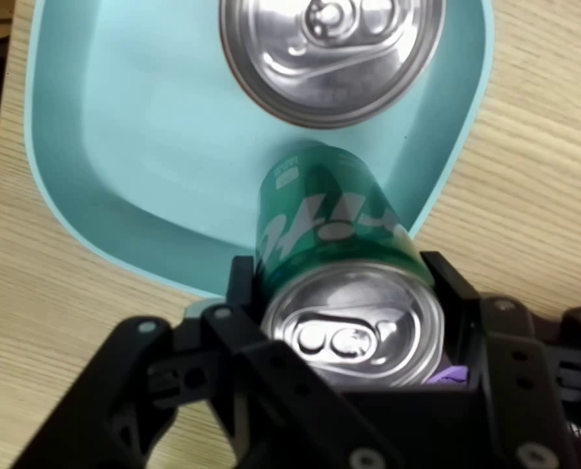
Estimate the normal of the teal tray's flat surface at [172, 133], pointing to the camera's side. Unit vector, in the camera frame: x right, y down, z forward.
(0.01, 0.37, -0.93)
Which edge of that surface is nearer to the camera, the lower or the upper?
upper
